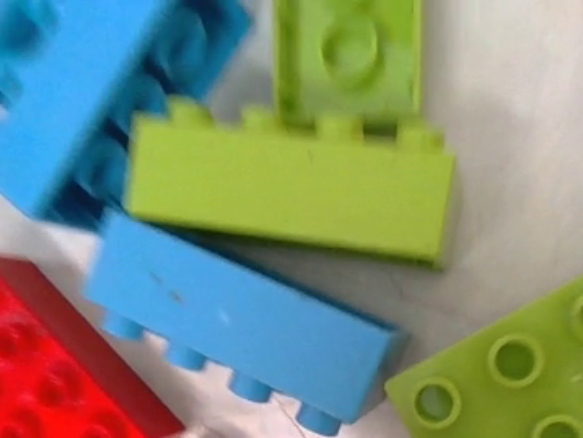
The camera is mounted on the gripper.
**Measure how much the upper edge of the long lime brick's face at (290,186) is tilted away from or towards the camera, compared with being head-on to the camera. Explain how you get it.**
Normal (right, down, forward): x=-0.31, y=-0.17, z=-0.94
Result: 13° away

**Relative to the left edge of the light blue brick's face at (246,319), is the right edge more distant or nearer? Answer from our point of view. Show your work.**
Normal (right, down, forward): x=-0.31, y=-0.15, z=-0.94
Result: nearer

